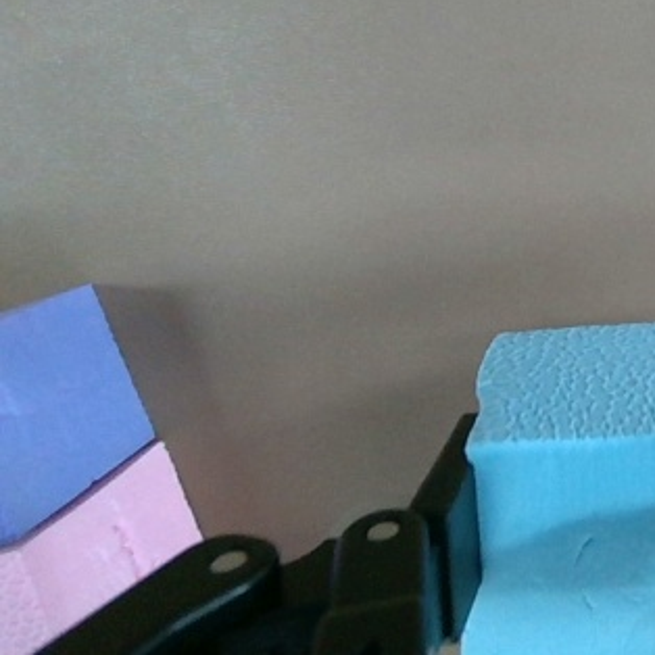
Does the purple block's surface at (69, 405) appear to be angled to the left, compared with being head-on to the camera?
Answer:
no
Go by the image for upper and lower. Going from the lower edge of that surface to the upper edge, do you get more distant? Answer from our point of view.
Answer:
yes
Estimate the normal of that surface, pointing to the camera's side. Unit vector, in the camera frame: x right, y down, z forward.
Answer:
[0.86, -0.23, -0.46]
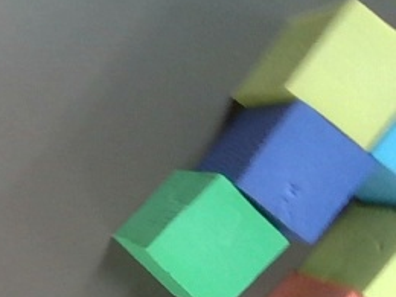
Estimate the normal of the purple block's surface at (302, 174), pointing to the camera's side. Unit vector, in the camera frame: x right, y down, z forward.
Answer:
[0.45, -0.03, -0.89]
